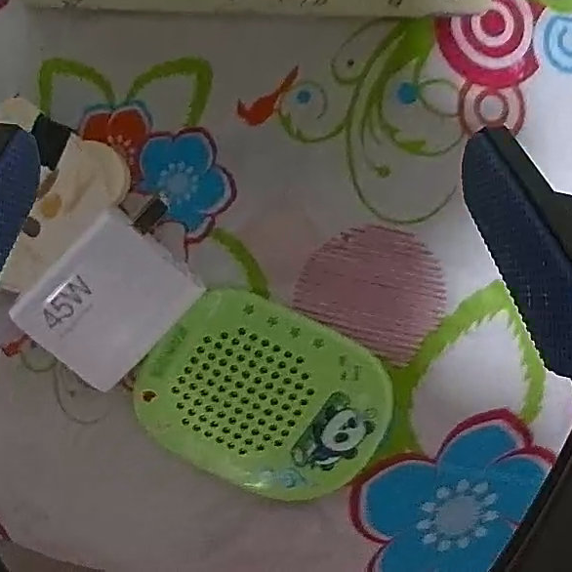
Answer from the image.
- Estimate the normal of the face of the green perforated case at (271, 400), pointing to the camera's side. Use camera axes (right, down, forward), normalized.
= [-0.03, 0.02, -1.00]
